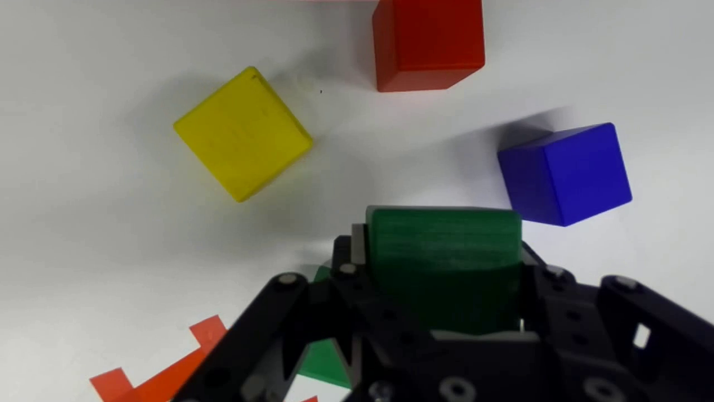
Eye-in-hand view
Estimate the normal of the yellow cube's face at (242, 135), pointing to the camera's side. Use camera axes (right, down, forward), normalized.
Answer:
[0.18, 0.06, -0.98]
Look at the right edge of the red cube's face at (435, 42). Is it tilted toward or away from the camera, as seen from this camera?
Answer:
Away.
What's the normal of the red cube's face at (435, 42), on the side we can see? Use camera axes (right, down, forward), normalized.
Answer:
[0.19, 0.06, -0.98]
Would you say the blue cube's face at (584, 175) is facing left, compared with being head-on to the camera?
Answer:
No.
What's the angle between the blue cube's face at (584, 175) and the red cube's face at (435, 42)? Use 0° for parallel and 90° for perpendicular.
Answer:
1°.
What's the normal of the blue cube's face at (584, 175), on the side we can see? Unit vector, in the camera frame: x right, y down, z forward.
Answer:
[0.19, 0.04, -0.98]
